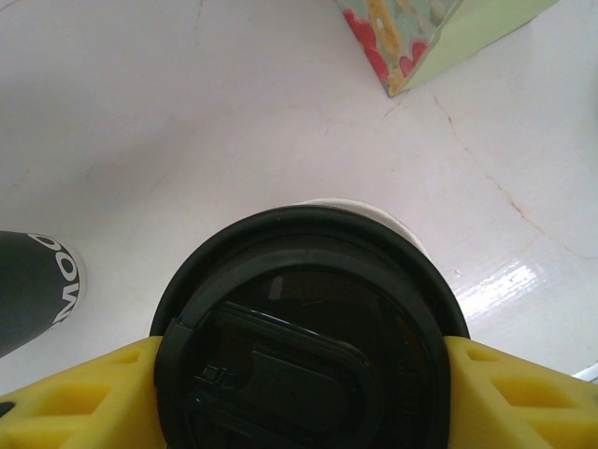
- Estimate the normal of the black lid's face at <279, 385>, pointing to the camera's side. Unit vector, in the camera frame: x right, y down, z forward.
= x=-0.03, y=-0.04, z=-1.00
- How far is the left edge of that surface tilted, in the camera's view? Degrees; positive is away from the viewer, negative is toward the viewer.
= 5
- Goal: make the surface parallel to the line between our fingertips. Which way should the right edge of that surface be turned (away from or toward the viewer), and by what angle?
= Turn it 1° away from the viewer.
